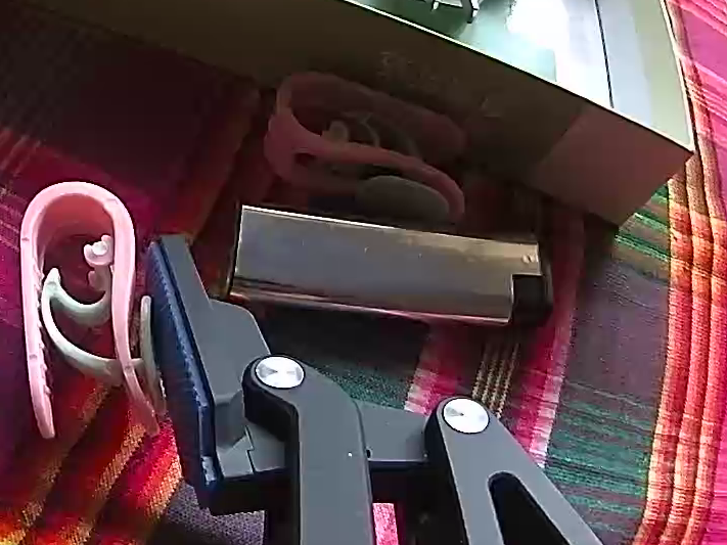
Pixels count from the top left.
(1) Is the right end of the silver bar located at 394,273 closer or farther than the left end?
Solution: farther
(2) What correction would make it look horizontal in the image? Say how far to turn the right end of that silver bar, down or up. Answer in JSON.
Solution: {"turn": "up", "degrees": 9}
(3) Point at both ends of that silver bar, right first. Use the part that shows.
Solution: 551,294 and 234,245
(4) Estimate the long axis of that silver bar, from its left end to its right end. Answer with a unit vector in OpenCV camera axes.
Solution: (0.94, 0.17, 0.28)
